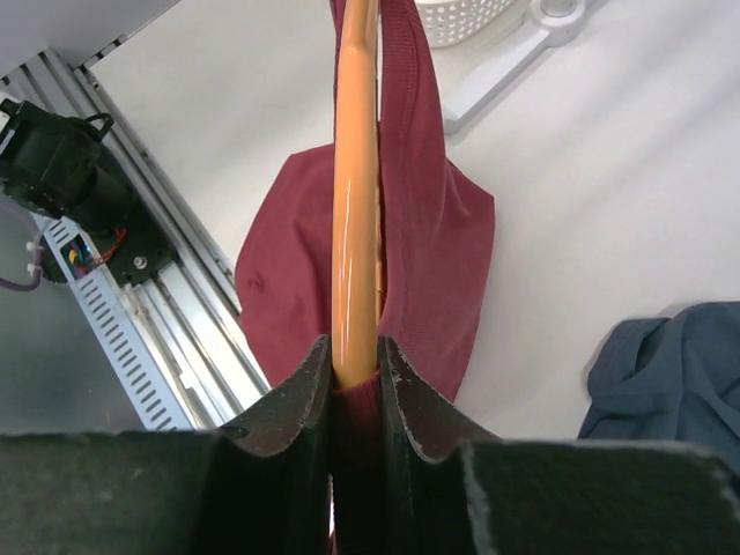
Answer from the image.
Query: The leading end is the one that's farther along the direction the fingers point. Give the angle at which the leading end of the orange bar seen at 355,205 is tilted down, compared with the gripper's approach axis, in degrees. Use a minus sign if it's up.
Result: -22
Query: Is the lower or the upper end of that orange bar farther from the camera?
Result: the upper end
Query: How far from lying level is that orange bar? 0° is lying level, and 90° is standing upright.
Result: 1 degree
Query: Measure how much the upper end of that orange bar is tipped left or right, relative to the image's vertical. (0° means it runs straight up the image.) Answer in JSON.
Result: {"direction": "none", "degrees": 0}
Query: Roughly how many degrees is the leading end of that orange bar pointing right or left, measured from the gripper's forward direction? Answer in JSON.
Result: {"direction": "left", "degrees": 1}
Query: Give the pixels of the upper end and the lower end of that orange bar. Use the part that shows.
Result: 356,0 and 354,386
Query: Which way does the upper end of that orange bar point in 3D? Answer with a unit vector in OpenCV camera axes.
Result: x=-0.01, y=-0.95, z=0.31
